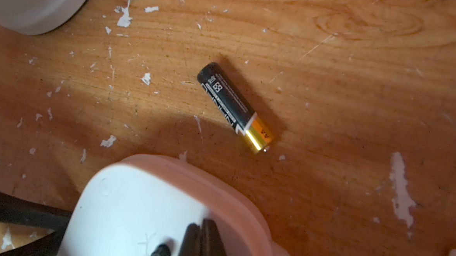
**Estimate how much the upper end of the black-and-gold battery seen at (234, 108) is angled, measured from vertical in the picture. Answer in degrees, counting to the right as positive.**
-40

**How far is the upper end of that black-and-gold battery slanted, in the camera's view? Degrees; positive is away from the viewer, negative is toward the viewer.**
12

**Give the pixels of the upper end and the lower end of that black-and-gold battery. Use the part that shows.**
(202, 69) and (268, 148)

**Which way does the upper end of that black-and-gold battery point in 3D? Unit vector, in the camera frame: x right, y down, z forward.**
(-0.64, -0.75, 0.17)

